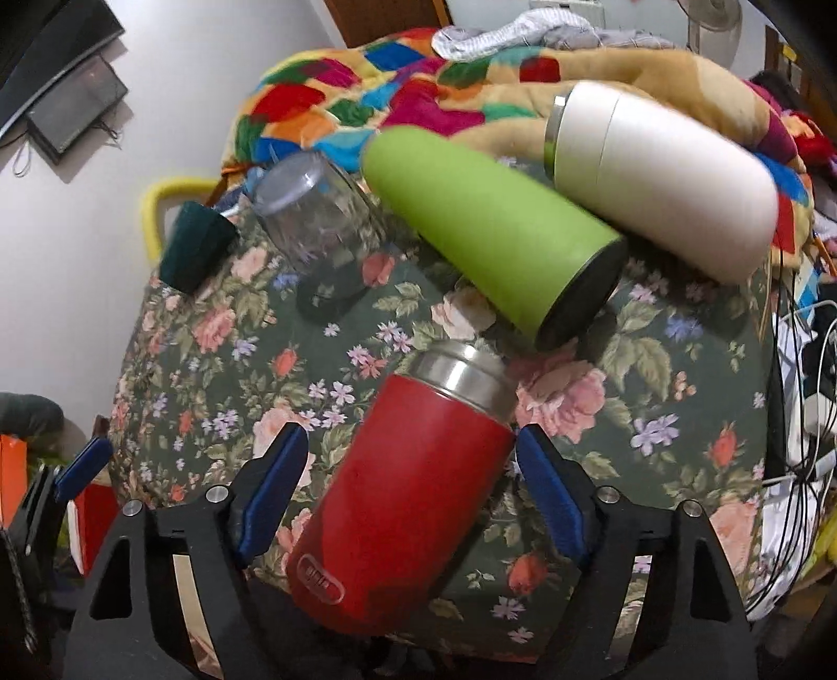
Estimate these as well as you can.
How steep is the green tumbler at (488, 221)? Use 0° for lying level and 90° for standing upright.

0 degrees.

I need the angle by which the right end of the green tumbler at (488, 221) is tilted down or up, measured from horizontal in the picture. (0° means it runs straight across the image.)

38 degrees down.

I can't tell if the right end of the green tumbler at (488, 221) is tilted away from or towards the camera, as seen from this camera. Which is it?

Towards the camera.

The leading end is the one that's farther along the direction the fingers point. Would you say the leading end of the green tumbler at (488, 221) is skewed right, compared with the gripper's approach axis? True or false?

False.

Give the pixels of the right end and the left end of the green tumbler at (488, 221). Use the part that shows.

(595, 316) and (369, 140)

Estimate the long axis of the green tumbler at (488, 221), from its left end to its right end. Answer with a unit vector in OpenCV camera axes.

x=0.52, y=0.70, z=-0.49

